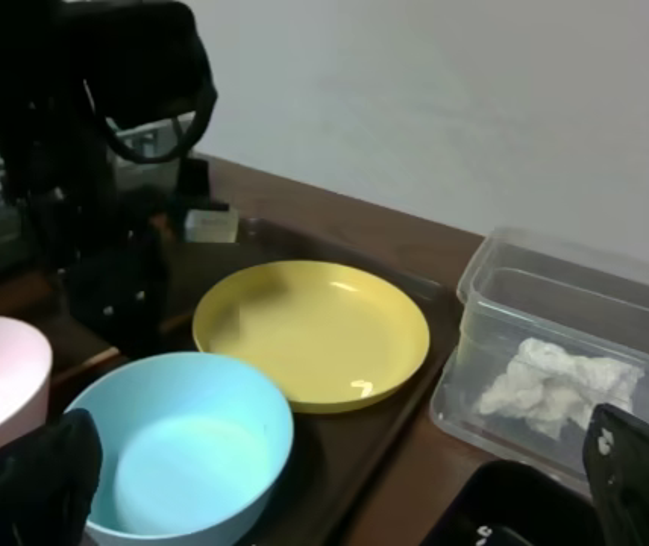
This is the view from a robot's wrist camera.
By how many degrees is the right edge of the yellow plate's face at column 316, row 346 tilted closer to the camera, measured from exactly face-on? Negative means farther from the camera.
-5
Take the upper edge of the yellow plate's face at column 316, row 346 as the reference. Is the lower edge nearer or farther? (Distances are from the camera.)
Nearer
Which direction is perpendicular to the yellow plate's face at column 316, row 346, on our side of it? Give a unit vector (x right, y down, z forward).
[0.07, -0.85, -0.53]
